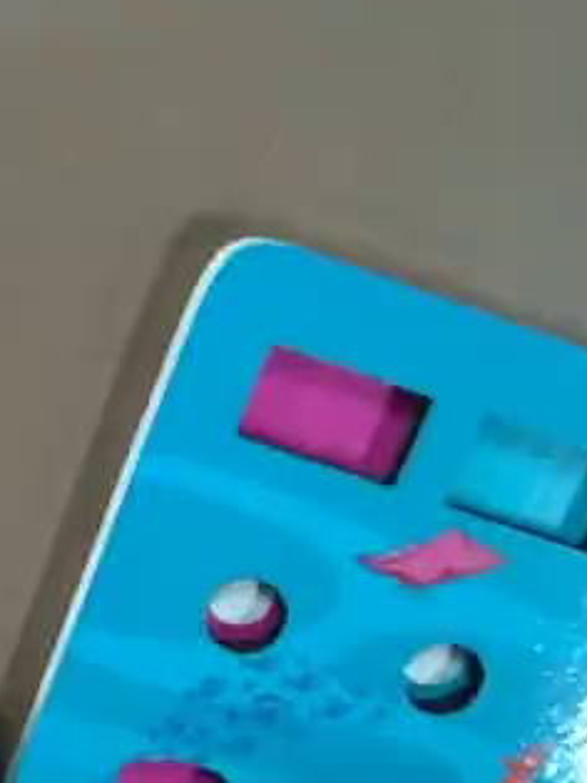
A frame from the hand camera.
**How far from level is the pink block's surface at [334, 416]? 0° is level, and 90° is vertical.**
1 degree

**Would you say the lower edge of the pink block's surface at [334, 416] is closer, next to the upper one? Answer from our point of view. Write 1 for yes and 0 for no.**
0

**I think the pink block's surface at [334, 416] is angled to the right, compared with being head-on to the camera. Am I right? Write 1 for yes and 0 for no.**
1

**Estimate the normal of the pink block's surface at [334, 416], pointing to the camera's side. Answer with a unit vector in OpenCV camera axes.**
(0.26, 0.21, -0.94)

